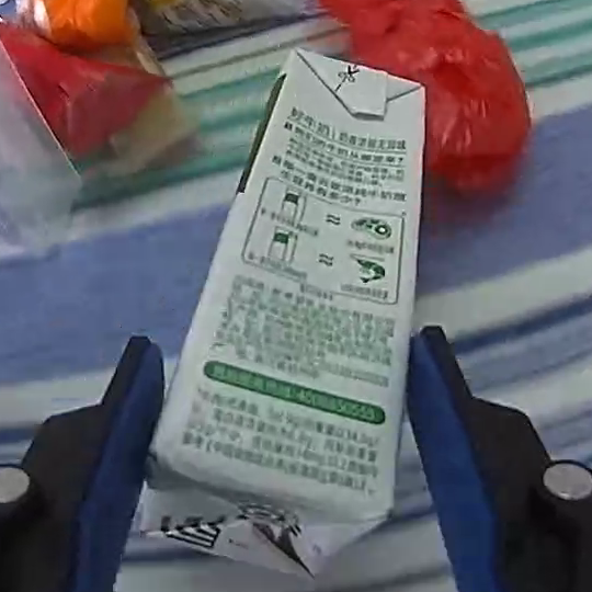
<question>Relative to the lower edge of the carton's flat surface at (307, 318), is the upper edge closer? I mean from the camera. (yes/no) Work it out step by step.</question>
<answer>Normal (right, down, forward): (0.22, -0.53, -0.82)
Result: No</answer>
